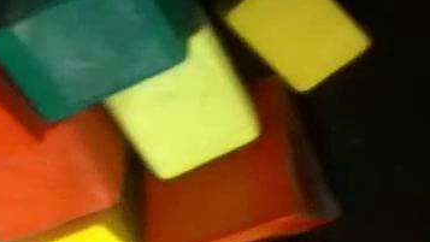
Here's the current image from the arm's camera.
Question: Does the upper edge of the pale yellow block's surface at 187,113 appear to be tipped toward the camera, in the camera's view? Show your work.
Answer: Normal (right, down, forward): [0.06, 0.53, -0.85]
Result: Yes.

